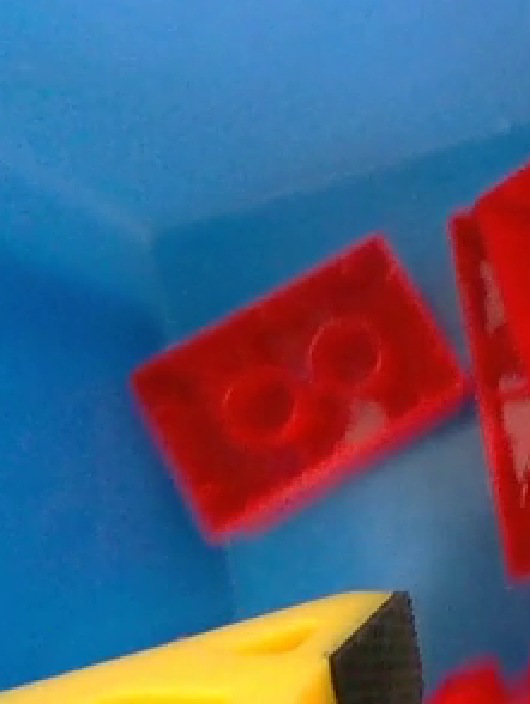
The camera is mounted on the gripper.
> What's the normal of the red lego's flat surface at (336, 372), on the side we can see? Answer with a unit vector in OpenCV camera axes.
[-0.31, -0.09, -0.95]
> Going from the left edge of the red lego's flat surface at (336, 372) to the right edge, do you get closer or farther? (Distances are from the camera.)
closer
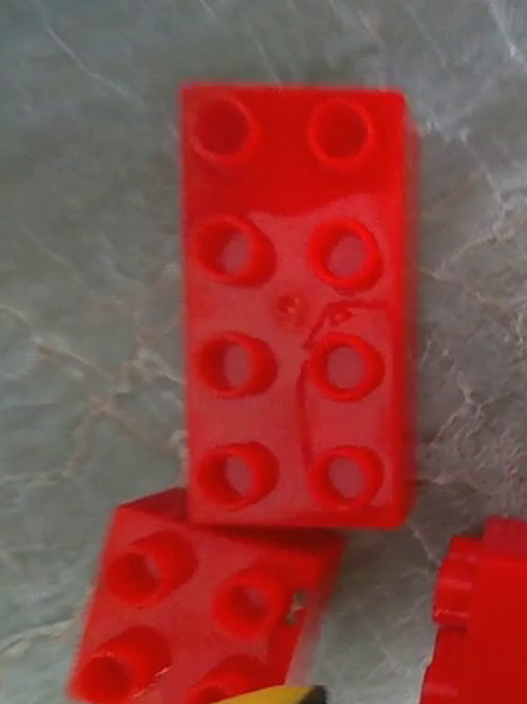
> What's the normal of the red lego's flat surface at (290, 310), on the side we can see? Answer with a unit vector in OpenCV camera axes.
[-0.29, 0.01, -0.96]
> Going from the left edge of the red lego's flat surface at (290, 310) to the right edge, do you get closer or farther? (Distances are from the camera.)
closer
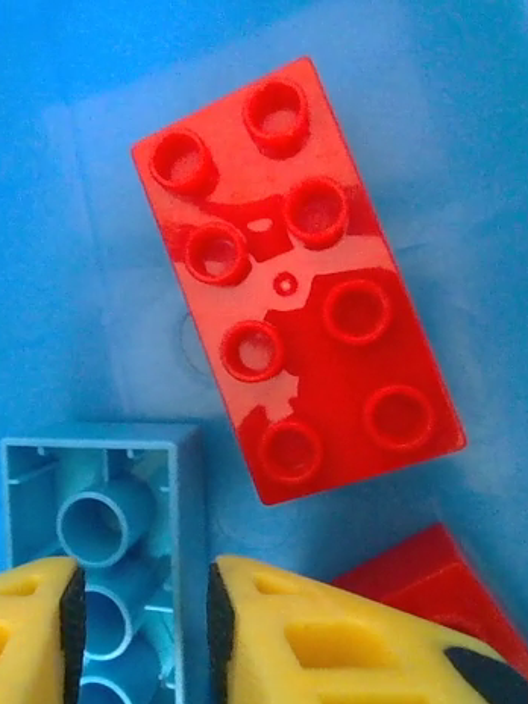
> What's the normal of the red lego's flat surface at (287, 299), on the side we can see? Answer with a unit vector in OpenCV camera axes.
[-0.14, -0.01, -0.99]
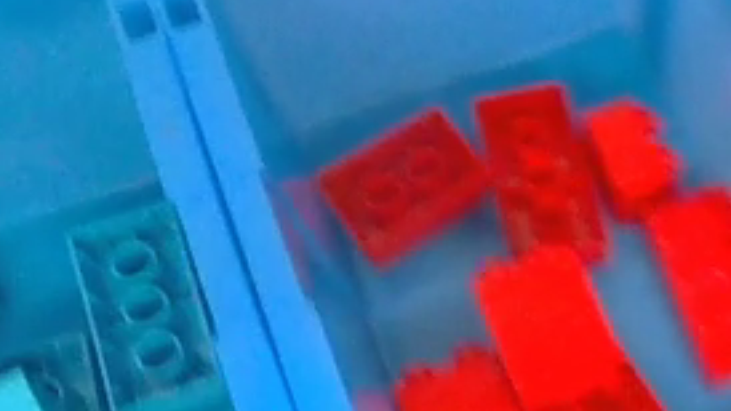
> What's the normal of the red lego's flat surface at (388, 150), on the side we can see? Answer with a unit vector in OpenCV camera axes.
[-0.19, -0.34, -0.92]
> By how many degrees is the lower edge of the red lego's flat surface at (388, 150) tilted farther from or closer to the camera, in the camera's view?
closer by 23 degrees
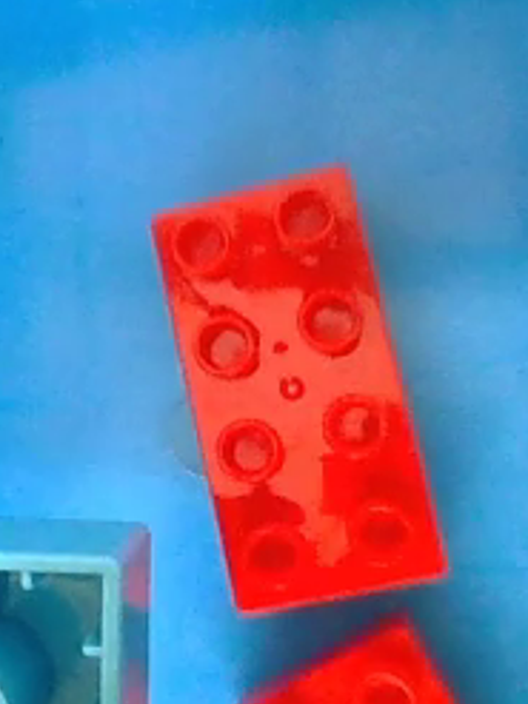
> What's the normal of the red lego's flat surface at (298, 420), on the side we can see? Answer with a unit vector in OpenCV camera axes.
[-0.08, -0.12, -0.99]
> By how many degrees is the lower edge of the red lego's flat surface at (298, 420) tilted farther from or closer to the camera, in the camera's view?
closer by 4 degrees
